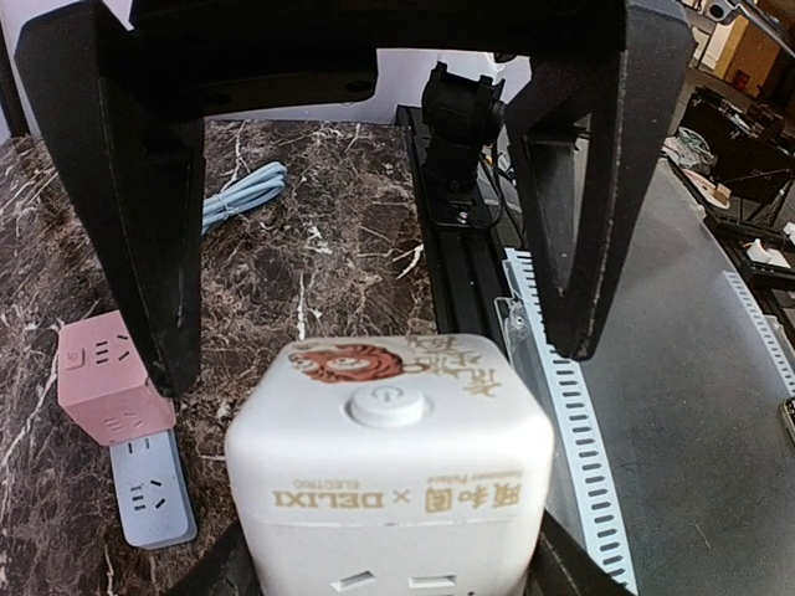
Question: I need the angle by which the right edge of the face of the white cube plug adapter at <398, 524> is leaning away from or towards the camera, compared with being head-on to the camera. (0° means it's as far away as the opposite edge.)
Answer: away by 2 degrees

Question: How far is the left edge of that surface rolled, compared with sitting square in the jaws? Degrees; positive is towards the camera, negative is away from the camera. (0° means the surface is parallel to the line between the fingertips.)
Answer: 1

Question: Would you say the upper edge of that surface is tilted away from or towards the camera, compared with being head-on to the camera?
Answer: towards

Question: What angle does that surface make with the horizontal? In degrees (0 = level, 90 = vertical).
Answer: 51 degrees

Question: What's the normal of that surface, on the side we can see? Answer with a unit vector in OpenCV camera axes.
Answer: x=0.03, y=0.19, z=-0.98

